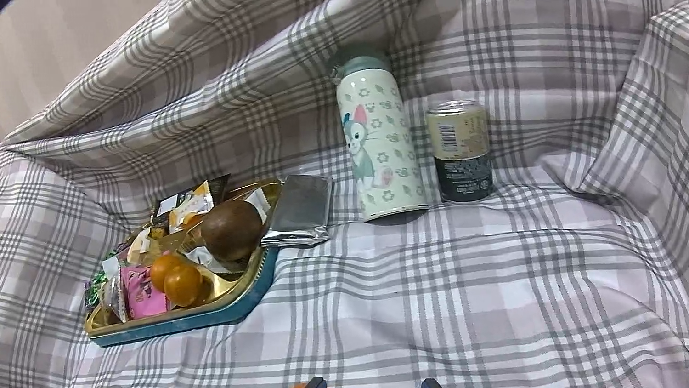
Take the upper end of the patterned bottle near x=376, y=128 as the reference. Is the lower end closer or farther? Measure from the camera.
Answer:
Closer
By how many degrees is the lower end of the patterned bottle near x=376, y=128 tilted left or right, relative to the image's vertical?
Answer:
Right by 14°
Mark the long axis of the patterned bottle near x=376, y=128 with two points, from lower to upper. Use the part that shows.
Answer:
x=396, y=216 and x=354, y=42
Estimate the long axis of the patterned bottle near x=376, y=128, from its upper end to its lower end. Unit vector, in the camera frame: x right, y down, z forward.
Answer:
[0.21, 0.96, -0.19]
